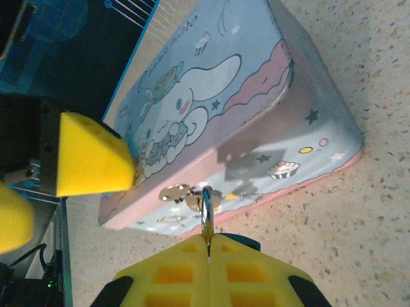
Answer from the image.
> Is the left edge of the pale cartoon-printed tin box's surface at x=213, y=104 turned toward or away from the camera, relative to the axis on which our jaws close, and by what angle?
48 deg away from the camera
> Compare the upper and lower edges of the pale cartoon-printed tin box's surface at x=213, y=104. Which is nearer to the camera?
The lower edge
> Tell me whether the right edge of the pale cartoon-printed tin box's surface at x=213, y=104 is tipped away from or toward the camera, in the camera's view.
Toward the camera
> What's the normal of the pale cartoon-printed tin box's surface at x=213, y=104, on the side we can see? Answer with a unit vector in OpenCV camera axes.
x=-0.76, y=-0.31, z=-0.58
